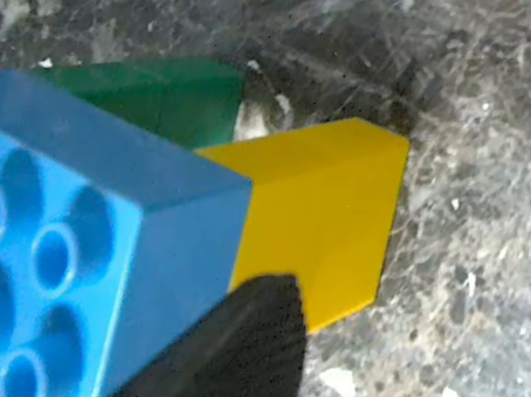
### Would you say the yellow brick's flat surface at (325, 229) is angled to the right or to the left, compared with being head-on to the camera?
right

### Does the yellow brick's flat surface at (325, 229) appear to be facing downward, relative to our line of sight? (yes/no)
yes

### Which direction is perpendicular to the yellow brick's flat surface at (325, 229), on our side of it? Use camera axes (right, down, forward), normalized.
[0.64, 0.38, -0.67]

